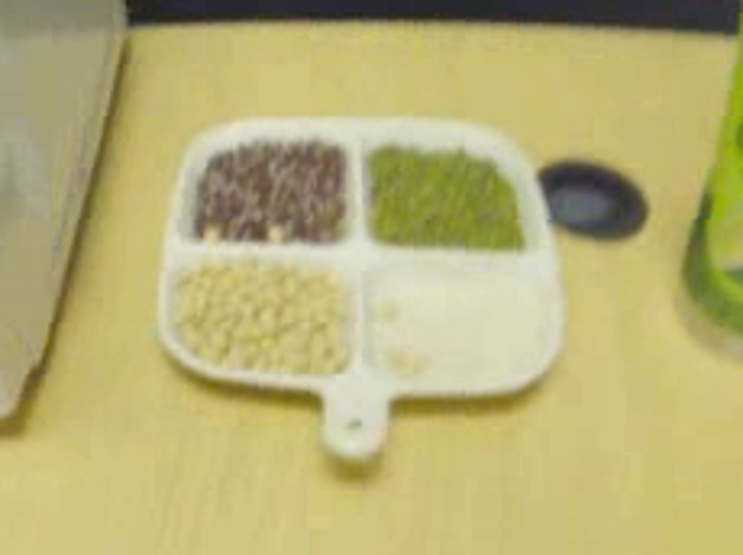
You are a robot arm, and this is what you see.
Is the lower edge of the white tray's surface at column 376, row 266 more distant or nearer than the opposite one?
Nearer.
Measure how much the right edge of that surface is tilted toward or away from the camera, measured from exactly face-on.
Away from the camera by 5°.
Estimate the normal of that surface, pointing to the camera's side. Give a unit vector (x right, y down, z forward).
(0.06, -0.70, -0.71)
